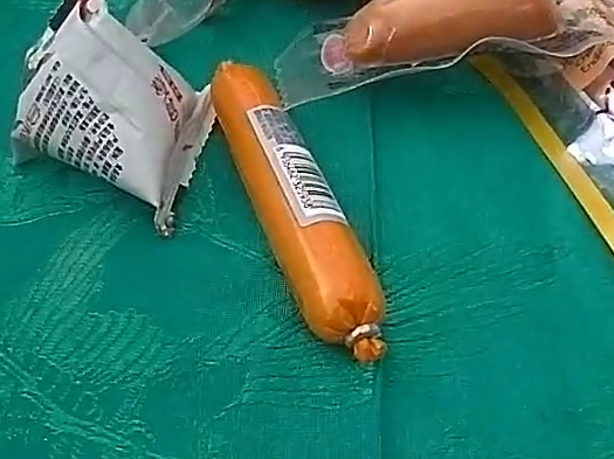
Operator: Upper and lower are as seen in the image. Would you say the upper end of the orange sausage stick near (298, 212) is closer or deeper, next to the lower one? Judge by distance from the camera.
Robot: deeper
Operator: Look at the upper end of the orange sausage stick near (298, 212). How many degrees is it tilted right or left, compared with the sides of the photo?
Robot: left by 26 deg
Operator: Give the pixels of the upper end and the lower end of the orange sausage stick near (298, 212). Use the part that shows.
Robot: (224, 63) and (370, 363)
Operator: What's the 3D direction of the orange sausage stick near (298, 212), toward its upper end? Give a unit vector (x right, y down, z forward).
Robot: [-0.33, -0.69, 0.64]
